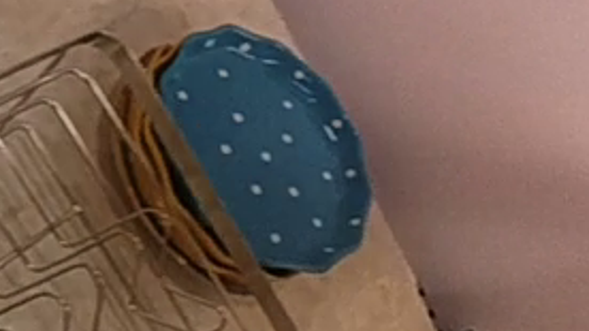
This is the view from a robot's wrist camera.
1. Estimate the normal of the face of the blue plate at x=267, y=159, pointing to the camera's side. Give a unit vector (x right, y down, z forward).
[0.65, -0.42, -0.63]
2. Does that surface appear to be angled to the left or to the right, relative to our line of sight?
right
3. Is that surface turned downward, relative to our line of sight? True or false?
false
